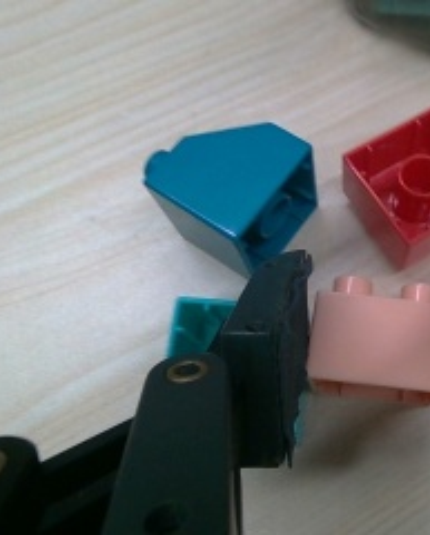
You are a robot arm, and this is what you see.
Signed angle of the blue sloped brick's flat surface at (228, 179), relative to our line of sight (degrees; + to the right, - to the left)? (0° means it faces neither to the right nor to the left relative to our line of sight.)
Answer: -15
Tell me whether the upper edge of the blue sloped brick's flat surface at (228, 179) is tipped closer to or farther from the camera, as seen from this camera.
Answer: farther
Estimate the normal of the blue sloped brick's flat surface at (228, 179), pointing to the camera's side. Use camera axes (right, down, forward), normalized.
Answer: [-0.26, -0.34, -0.91]
